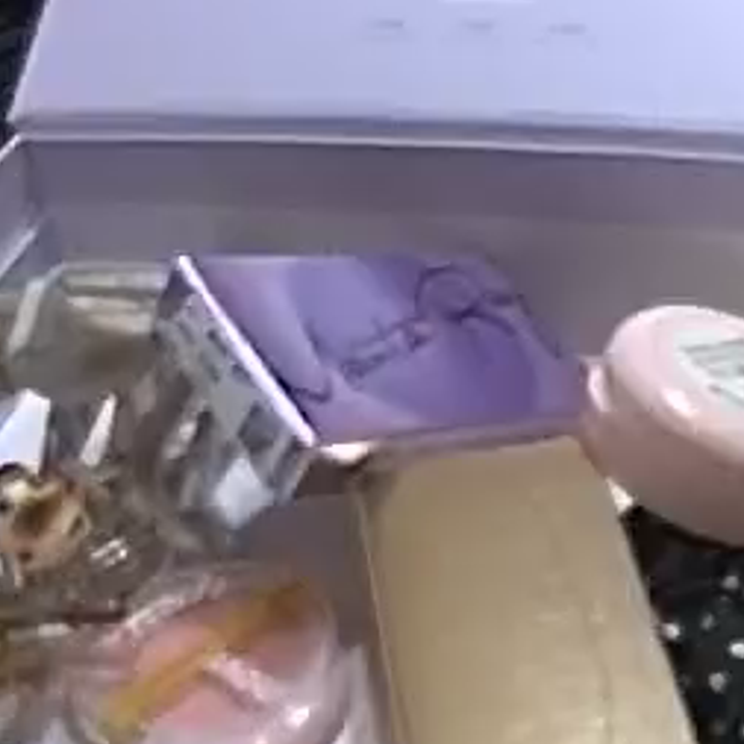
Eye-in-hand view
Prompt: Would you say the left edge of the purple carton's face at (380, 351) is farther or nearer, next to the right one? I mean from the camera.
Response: nearer

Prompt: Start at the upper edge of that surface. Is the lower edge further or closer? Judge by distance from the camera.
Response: closer

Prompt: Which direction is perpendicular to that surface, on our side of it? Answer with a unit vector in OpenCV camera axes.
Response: x=0.44, y=-0.73, z=-0.52

